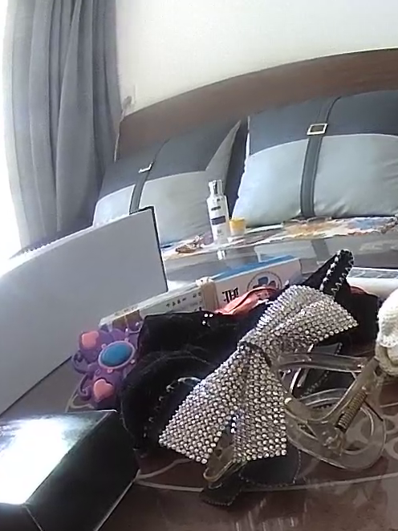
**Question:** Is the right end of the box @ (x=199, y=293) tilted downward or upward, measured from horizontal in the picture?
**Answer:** Up.

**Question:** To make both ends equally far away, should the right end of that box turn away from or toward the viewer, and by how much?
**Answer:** Turn it toward the viewer by 6°.

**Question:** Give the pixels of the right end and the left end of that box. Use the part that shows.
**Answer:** (x=301, y=266) and (x=101, y=328)

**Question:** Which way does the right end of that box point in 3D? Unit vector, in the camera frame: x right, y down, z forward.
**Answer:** x=0.97, y=-0.23, z=0.10

